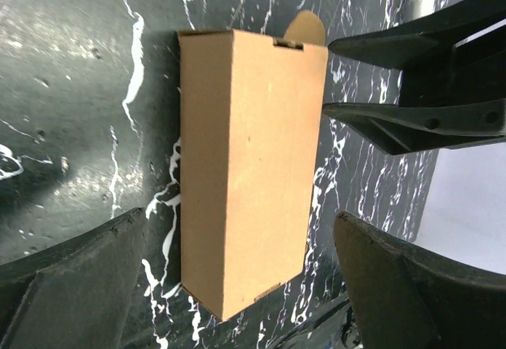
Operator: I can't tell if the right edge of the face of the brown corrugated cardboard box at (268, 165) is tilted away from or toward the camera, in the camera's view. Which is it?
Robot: away
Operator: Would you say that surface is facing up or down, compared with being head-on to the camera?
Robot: down
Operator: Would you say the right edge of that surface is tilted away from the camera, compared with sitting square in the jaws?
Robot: yes
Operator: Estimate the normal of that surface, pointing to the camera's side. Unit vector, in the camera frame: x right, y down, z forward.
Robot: [0.71, 0.24, -0.66]
